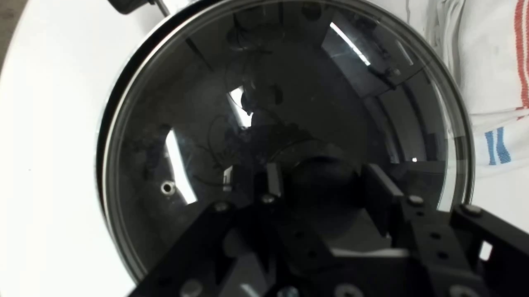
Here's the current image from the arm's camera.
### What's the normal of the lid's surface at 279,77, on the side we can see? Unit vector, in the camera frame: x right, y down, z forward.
x=0.09, y=0.05, z=-0.99

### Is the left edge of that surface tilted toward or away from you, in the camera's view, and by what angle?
8 deg toward

